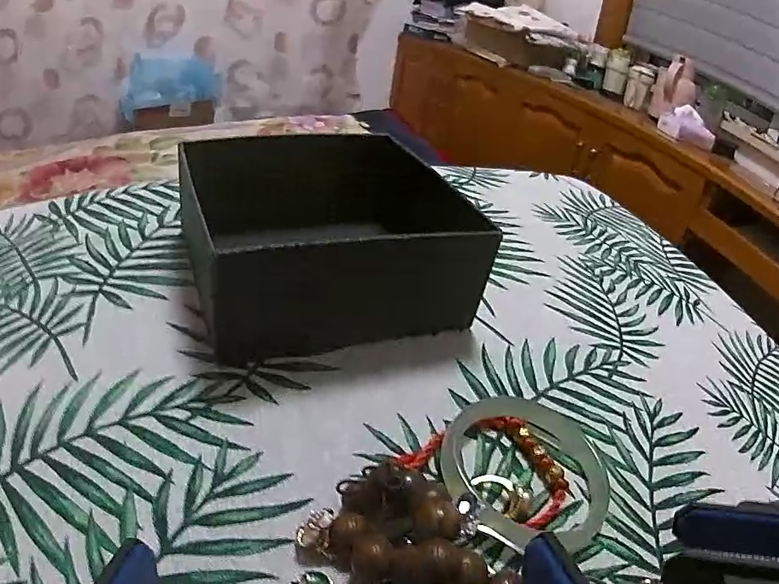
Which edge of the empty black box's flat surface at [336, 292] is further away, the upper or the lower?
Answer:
Lower.
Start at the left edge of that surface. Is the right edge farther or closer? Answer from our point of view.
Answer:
Farther.
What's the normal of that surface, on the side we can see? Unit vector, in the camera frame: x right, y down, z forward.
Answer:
x=0.40, y=0.58, z=-0.71
